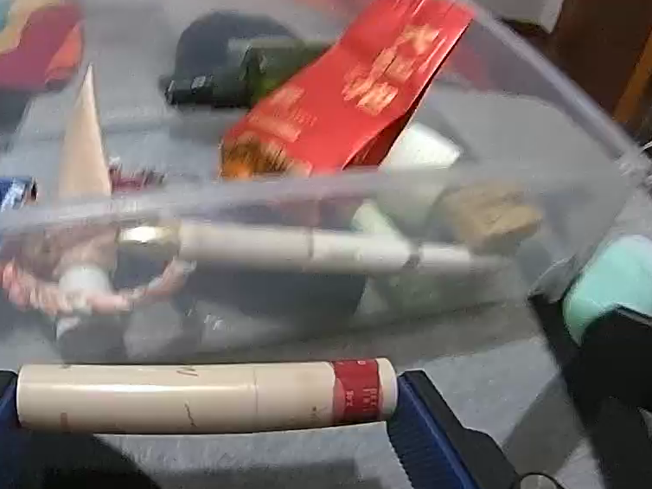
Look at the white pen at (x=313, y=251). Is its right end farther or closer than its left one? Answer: farther
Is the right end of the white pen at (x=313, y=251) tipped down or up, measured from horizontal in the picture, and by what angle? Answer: down by 4 degrees
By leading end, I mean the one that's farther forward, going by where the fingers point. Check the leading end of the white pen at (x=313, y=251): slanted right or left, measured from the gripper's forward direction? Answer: right
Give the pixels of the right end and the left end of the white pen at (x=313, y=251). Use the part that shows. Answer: (x=507, y=264) and (x=118, y=236)
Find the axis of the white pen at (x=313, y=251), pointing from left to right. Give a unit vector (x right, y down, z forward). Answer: [0.84, 0.07, 0.53]
